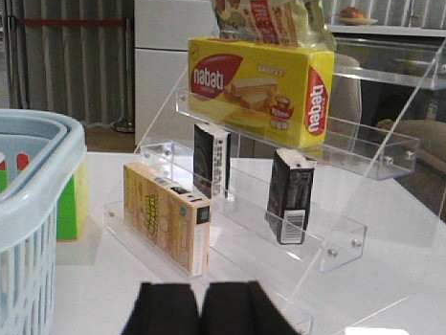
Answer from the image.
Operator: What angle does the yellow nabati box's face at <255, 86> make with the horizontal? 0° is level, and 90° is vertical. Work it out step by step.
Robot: Normal (right, down, forward): [-0.77, 0.19, -0.61]
Up: [0.06, -0.94, -0.32]
Result: 88°.
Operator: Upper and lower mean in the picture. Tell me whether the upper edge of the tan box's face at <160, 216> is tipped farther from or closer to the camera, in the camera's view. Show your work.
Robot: Normal (right, down, forward): [-0.78, 0.12, -0.62]
Result: Closer.
